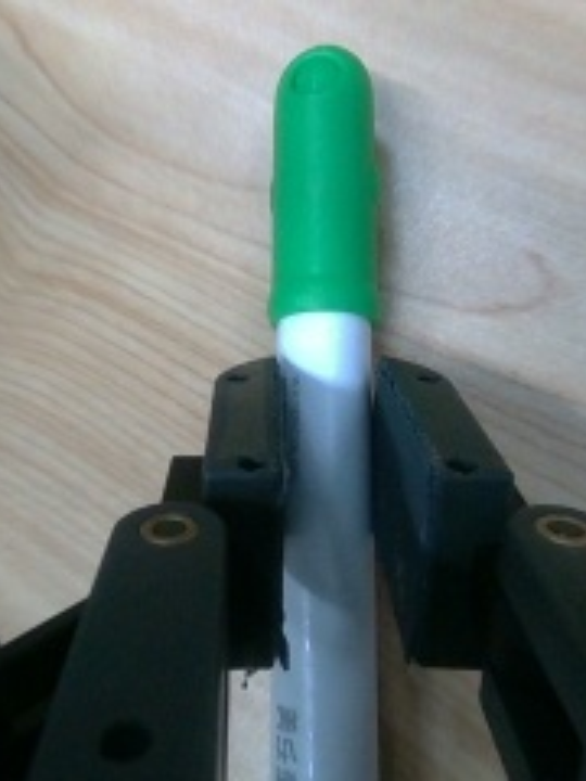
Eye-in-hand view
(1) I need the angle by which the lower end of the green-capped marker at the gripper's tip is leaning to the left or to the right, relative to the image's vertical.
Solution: 0°
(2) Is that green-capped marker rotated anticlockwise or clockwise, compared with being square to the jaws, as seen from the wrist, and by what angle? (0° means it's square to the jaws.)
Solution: Clockwise by 1°
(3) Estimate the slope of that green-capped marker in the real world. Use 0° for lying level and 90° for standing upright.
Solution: 1°
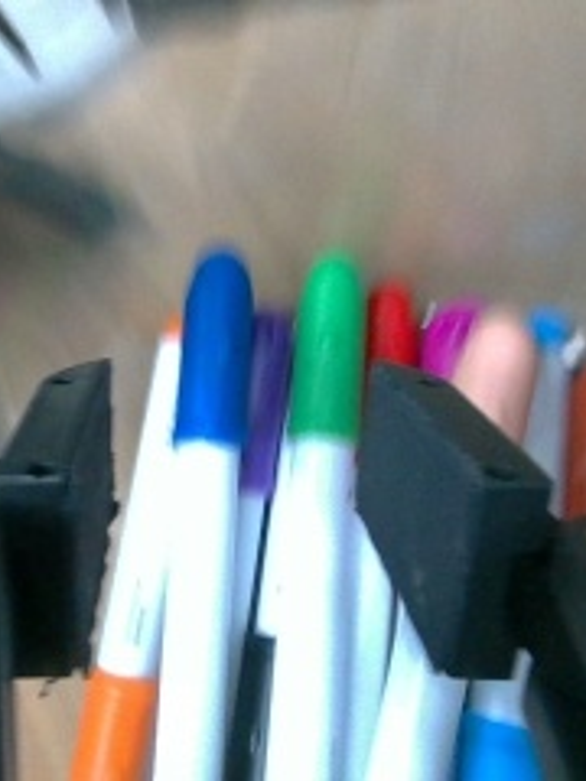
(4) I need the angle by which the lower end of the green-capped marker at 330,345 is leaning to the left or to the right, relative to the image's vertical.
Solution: To the left by 5°
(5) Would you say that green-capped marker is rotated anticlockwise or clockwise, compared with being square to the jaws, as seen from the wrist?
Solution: Clockwise
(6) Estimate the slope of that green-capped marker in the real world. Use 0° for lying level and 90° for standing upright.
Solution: 2°
